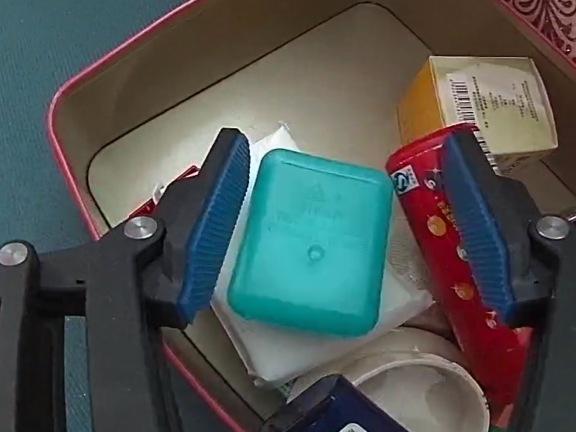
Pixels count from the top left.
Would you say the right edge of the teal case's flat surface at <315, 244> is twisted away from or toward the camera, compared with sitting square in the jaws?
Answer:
away from the camera
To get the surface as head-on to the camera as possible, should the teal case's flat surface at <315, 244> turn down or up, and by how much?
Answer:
turn it 8° down
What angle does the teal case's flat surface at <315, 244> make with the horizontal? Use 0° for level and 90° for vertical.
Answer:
3°
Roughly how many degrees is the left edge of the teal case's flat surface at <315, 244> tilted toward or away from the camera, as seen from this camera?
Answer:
9° toward the camera
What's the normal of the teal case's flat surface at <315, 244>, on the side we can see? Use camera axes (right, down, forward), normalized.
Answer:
[0.09, -0.20, -0.98]
